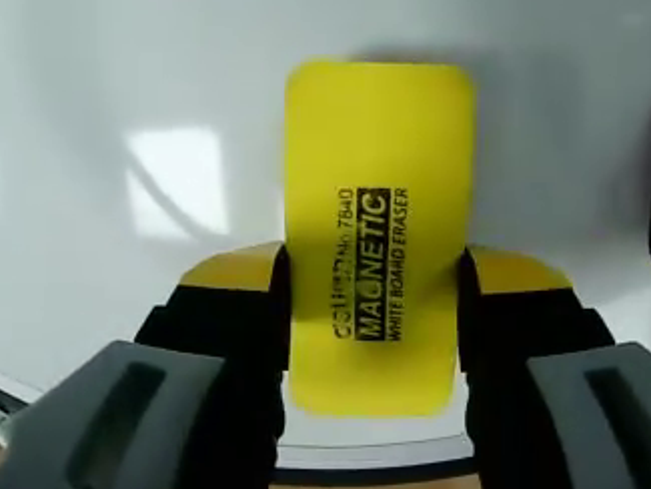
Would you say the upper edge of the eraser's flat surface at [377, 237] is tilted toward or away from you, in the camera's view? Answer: Toward
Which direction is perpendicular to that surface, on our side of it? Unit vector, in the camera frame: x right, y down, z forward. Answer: (-0.09, 0.31, -0.95)
